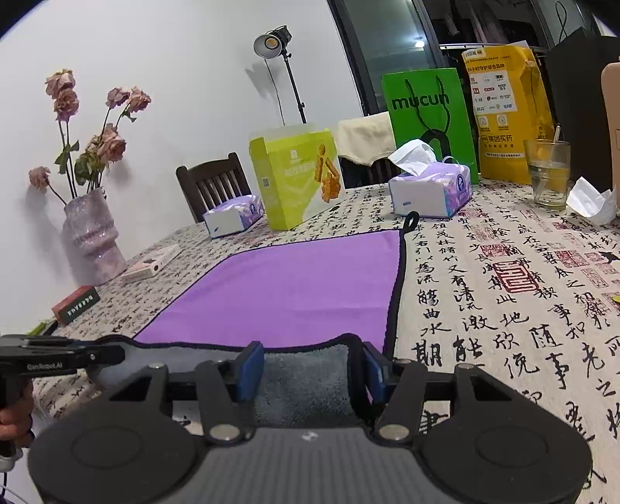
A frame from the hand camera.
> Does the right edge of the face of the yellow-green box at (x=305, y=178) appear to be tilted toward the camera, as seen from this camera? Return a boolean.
false
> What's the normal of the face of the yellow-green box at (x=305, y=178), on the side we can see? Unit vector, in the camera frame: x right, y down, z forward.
(0.75, 0.08, -0.65)
